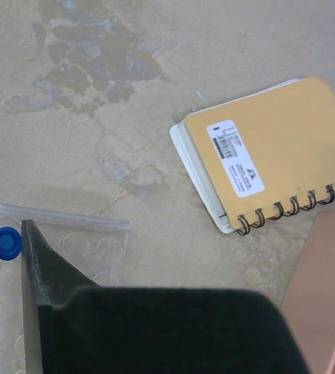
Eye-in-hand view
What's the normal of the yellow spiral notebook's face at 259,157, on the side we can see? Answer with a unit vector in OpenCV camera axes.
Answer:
[0.42, -0.22, -0.88]
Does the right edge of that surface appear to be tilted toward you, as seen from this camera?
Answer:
no
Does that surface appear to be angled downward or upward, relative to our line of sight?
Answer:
up
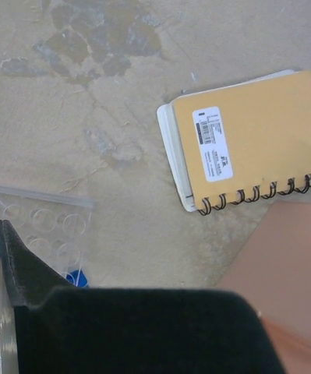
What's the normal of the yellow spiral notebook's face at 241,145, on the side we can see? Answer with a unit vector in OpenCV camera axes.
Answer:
[0.47, -0.03, -0.88]
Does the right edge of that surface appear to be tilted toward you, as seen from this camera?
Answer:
no
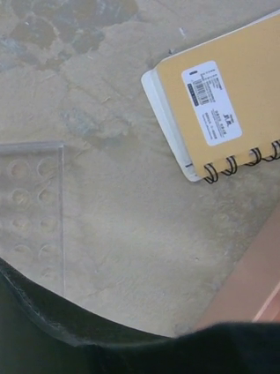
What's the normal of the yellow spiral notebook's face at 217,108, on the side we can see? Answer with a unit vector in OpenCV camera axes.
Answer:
[0.29, -0.02, -0.96]
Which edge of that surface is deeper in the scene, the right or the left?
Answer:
right
